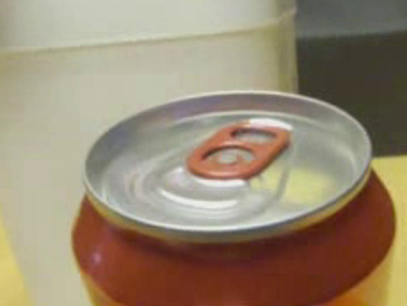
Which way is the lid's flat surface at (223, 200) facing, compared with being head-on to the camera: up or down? up
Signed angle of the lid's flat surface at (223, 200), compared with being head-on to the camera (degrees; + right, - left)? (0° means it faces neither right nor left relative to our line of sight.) -7
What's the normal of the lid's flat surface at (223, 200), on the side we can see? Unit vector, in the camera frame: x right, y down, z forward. [-0.10, -0.81, -0.58]
